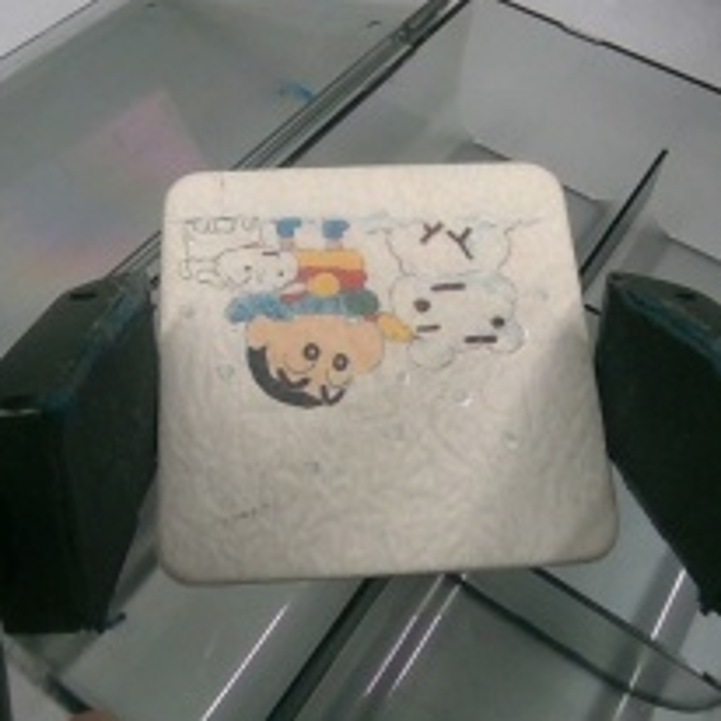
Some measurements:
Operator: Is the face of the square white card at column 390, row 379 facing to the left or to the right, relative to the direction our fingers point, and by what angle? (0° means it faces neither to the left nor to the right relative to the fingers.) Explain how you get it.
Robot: Normal (right, down, forward): (0.04, -0.37, -0.93)
Fingers: (-0.03, -0.28, 0.96)
Result: 1 deg right
